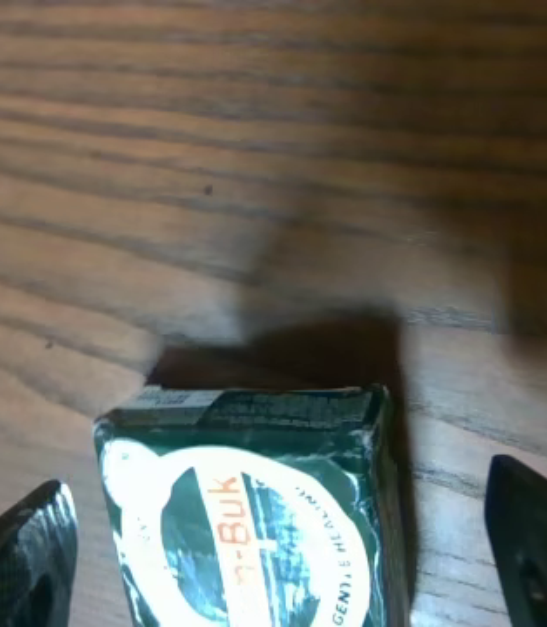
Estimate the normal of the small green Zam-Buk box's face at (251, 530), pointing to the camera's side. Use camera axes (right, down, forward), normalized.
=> (-0.26, 0.23, -0.94)
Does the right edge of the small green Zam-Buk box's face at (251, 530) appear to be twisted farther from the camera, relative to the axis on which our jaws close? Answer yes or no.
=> no
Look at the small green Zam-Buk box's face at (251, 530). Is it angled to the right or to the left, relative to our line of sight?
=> left
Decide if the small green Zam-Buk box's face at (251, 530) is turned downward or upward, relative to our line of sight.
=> down
